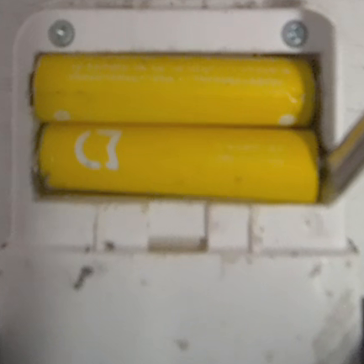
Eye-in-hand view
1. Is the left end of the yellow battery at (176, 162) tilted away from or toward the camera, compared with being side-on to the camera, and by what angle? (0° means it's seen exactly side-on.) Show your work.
Ends: left (37, 158); right (319, 166)
Axis, right to left (right, down, forward): (-1.00, -0.01, 0.02)
Result: Away from the camera by 2 degrees.
